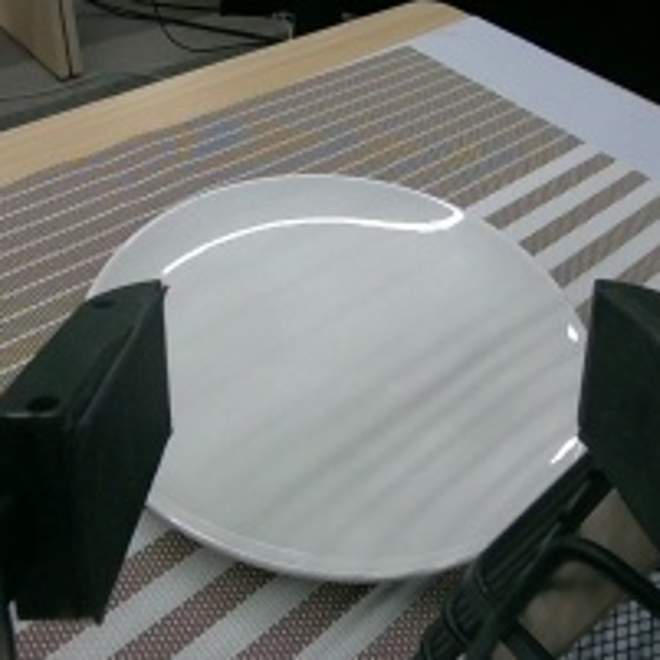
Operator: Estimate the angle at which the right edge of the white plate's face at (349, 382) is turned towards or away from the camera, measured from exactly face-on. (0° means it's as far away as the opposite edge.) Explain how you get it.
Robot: Normal (right, down, forward): [0.09, -0.66, -0.74]
Result: 8 degrees away.
